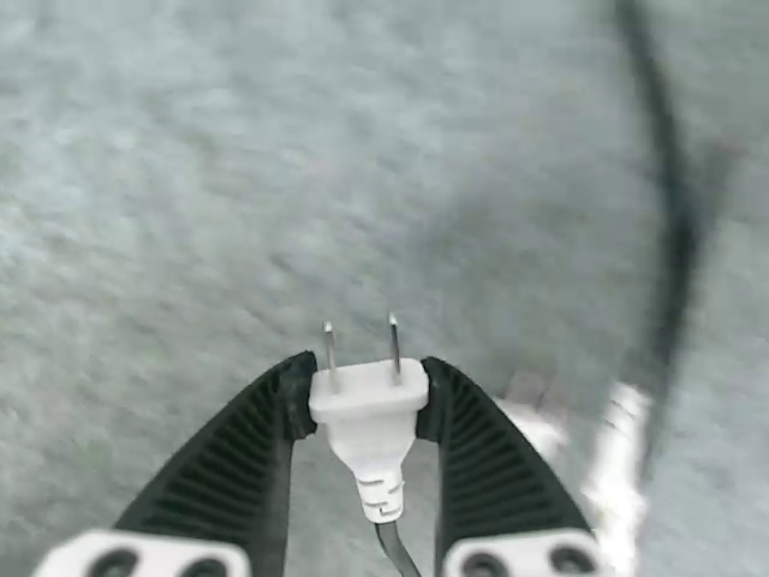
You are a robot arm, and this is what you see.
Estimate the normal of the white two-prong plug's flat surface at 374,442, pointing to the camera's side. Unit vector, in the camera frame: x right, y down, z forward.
(0.19, 0.45, -0.87)

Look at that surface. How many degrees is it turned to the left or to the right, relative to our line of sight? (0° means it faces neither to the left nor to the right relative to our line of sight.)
right by 14 deg

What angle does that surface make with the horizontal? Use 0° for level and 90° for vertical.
9 deg

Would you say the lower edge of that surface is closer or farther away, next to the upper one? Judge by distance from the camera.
farther away

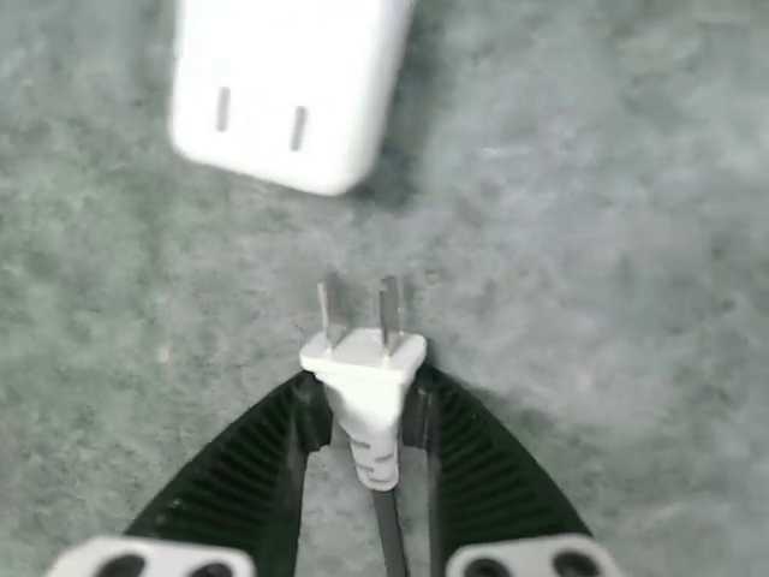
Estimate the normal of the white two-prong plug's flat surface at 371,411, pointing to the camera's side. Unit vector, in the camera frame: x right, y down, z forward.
(-0.16, 0.45, -0.88)

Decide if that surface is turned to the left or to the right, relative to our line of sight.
left

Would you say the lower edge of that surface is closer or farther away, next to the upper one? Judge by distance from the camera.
farther away

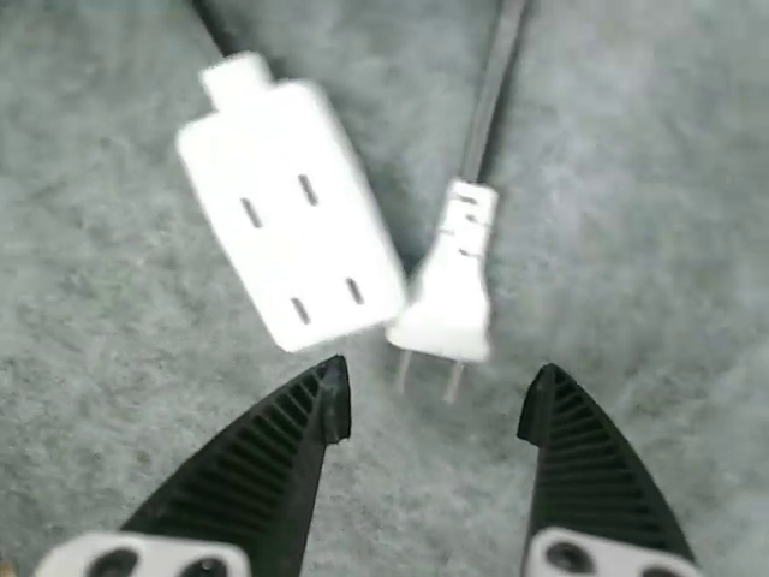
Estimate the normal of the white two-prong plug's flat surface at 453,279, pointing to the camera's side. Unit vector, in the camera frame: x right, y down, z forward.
(0.07, 0.26, -0.96)

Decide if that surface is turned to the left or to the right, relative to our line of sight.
right

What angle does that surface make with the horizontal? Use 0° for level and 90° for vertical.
10 deg

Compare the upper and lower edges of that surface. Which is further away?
lower

